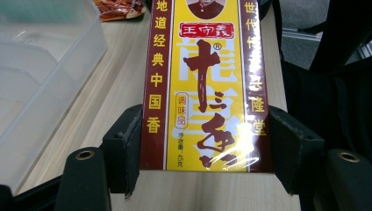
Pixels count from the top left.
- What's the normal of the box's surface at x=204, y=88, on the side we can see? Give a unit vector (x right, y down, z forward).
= x=-0.02, y=-0.26, z=-0.97
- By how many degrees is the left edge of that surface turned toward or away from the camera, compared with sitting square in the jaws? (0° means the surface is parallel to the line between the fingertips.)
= Away from the camera by 1°.
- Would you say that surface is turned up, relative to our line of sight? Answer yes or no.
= Yes.
